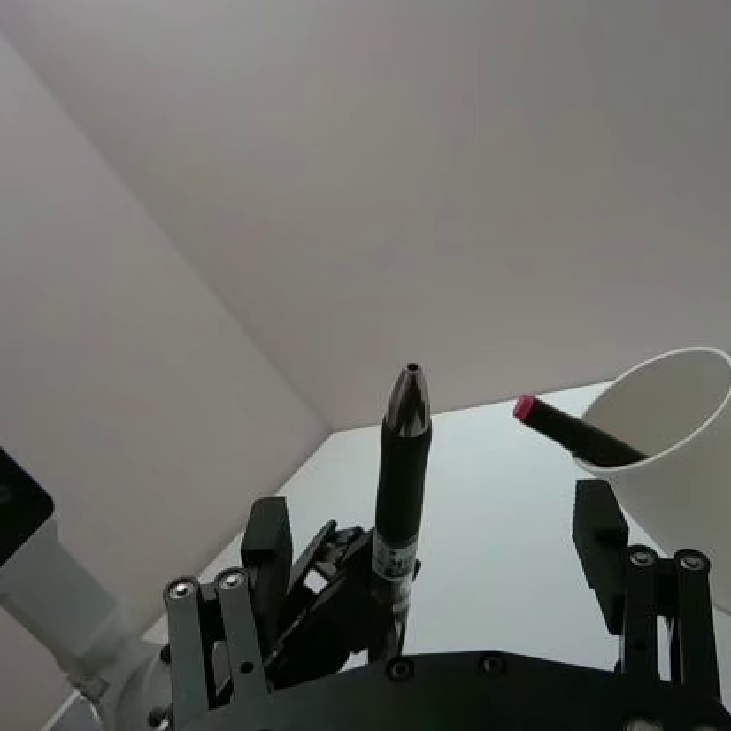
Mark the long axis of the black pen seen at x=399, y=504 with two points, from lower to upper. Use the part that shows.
x=387, y=660 and x=411, y=363
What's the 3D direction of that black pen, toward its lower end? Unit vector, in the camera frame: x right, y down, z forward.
(-0.02, 0.73, 0.68)
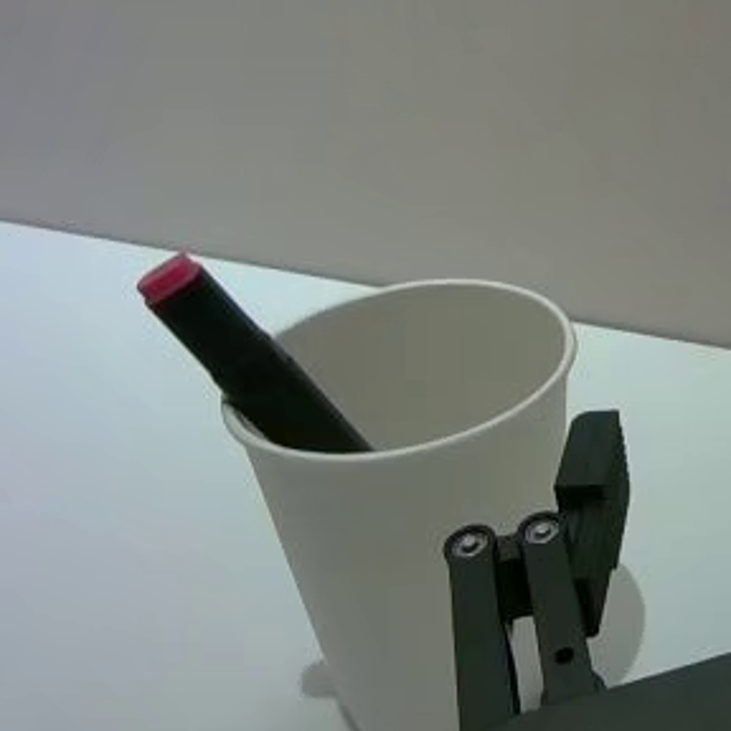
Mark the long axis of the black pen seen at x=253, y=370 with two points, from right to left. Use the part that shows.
x=351, y=465 and x=151, y=270
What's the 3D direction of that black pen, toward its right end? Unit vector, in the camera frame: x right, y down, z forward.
(0.64, 0.70, 0.32)
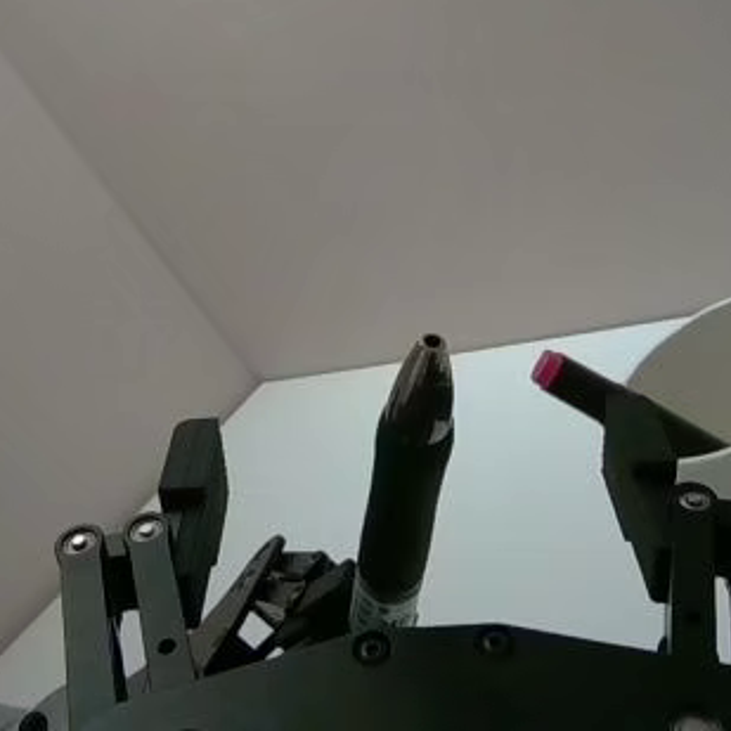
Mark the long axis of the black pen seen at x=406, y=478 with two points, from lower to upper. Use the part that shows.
x=379, y=636 and x=431, y=334
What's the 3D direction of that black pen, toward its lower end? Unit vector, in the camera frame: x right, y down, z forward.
(-0.09, 0.74, 0.66)
